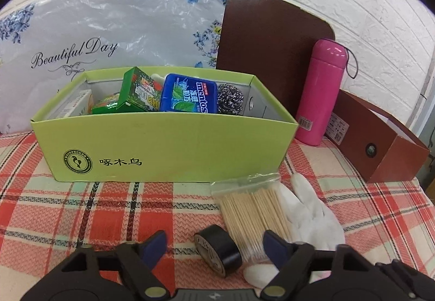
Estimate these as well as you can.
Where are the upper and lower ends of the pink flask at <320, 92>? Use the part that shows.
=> <331, 40> and <305, 143>
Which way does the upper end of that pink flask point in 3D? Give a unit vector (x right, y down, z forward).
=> x=0.09, y=-0.87, z=-0.49
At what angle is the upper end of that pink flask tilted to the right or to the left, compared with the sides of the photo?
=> 14 degrees to the right
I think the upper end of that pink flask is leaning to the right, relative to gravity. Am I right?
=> no
